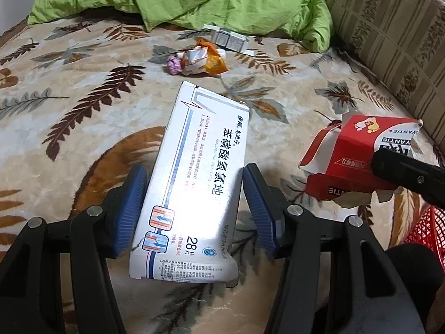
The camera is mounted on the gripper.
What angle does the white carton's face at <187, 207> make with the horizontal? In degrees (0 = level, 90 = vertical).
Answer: 19°
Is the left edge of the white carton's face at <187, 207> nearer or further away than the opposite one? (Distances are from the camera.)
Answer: Nearer
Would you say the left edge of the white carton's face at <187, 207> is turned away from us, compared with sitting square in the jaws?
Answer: No
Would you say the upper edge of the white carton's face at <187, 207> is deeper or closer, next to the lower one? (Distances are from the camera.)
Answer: Deeper
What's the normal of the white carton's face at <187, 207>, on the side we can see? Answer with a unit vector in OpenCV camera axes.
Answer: x=0.39, y=-0.33, z=-0.86
